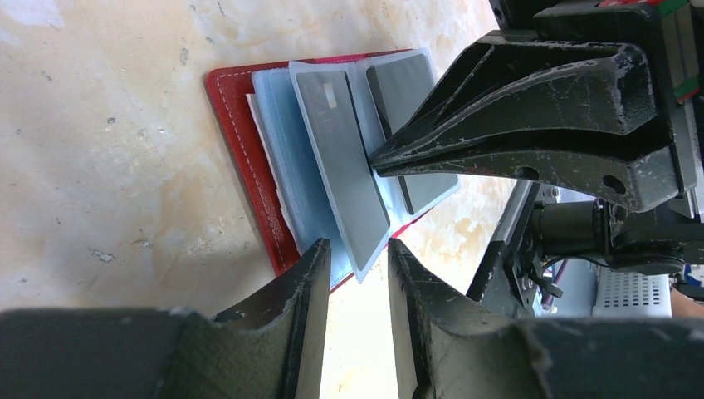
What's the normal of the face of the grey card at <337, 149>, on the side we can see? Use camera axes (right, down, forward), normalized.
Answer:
[0.85, -0.12, -0.51]
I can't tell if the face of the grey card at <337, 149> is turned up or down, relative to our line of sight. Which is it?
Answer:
up
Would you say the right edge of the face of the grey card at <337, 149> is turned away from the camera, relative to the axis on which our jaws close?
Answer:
yes
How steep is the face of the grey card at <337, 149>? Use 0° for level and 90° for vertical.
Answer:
11°
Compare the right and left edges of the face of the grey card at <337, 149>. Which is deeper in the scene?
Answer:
right
